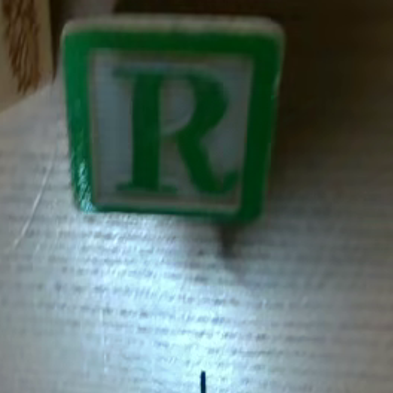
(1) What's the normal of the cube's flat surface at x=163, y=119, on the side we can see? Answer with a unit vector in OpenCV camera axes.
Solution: x=-0.03, y=0.39, z=-0.92
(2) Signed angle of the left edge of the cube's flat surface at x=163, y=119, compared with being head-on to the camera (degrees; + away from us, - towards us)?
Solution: 5
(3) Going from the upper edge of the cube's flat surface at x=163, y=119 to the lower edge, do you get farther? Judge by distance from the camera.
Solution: yes
